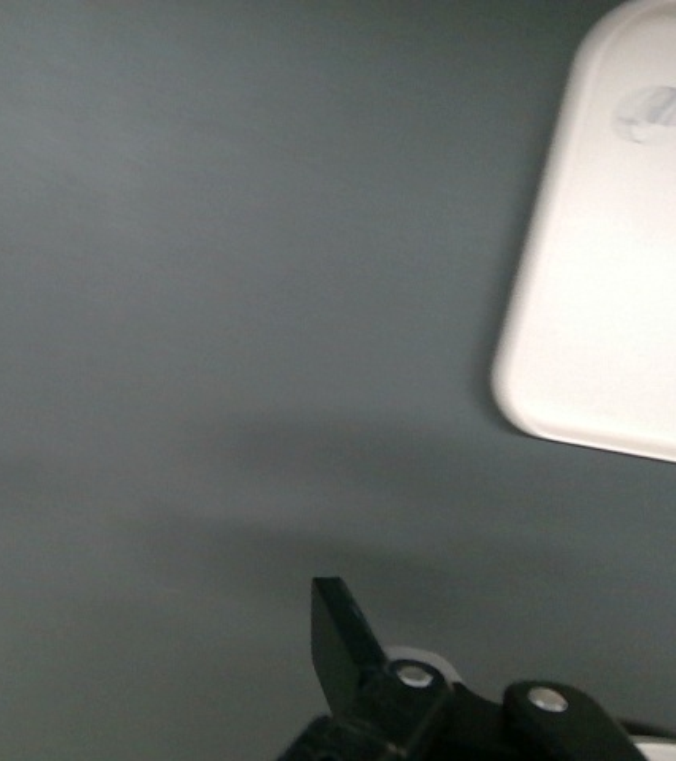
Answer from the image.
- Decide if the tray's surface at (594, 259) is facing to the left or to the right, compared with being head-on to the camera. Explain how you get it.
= Normal (right, down, forward): x=0.15, y=0.15, z=-0.98
Result: Right.
